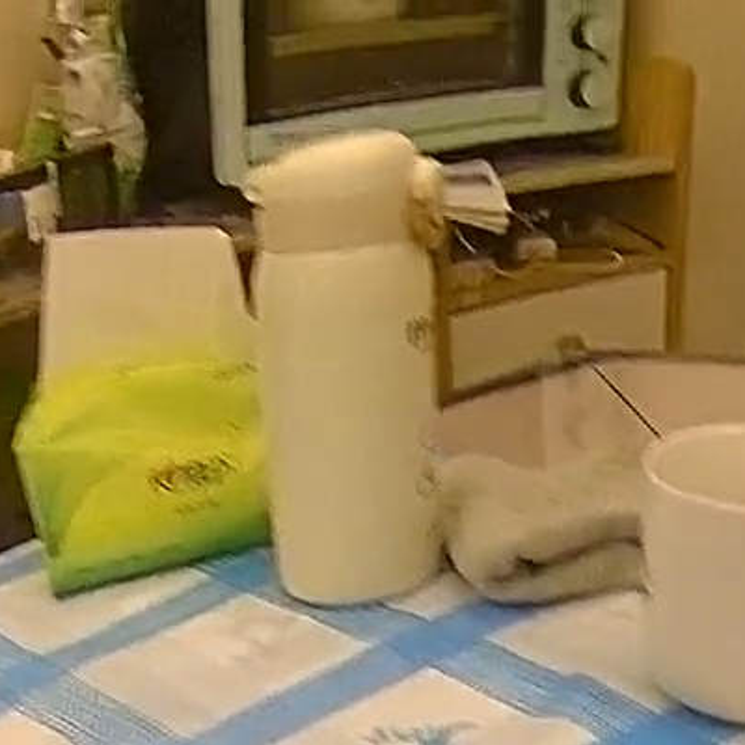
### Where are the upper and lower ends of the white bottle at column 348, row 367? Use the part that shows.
column 339, row 135 and column 366, row 602

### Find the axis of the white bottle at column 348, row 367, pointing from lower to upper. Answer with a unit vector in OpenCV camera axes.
[-0.08, -0.96, -0.26]

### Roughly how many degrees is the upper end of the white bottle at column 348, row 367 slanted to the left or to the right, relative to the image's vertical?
left by 3°

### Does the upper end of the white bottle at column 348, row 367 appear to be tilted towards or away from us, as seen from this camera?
towards

